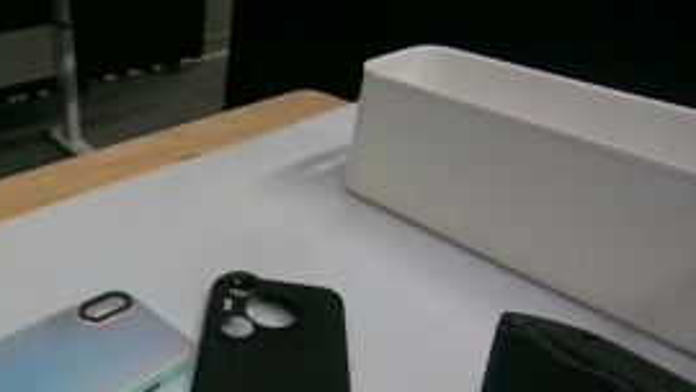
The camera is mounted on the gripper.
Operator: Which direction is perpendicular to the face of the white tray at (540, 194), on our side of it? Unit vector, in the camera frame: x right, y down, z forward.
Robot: [-0.58, 0.33, -0.75]
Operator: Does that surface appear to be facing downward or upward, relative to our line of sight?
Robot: Down.
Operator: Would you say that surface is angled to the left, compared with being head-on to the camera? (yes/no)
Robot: Yes.
